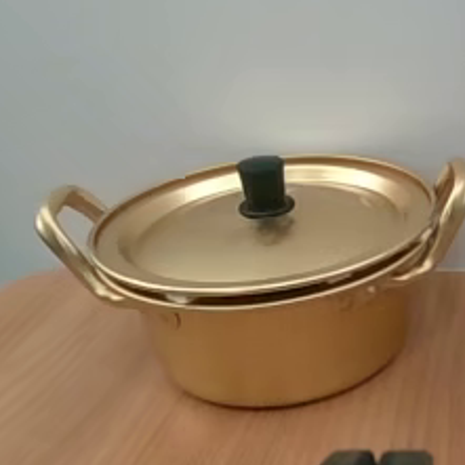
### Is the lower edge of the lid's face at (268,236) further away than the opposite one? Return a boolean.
False

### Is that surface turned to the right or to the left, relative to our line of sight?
To the left

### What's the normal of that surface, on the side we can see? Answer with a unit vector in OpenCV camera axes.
x=-0.17, y=-0.92, z=-0.36

